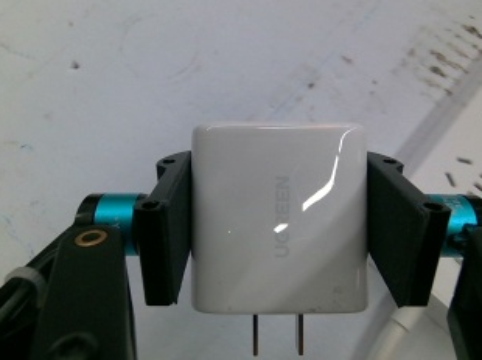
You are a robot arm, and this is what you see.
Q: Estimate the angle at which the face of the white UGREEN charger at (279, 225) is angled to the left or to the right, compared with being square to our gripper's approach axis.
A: 0 degrees
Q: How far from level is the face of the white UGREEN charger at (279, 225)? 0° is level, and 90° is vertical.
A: 14 degrees
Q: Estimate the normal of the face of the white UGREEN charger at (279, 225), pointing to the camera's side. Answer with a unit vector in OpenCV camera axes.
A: [-0.01, -0.04, -1.00]
